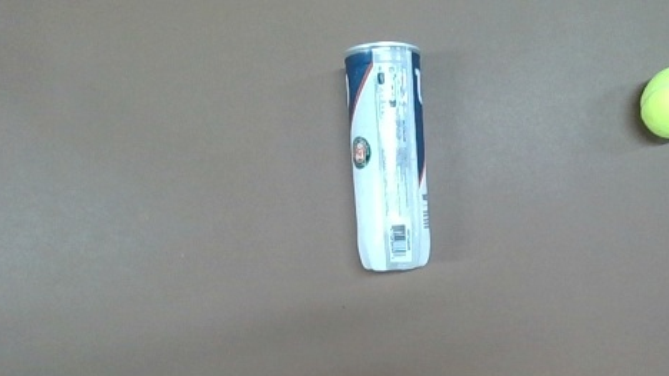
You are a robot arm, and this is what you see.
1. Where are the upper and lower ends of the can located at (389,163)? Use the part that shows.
(377,43) and (399,270)
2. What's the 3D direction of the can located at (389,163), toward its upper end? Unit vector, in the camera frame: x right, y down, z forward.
[-0.11, -0.99, 0.01]
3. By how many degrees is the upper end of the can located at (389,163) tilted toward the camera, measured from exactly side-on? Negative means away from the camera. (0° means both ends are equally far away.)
-3
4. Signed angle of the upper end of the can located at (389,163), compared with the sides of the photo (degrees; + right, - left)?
-6
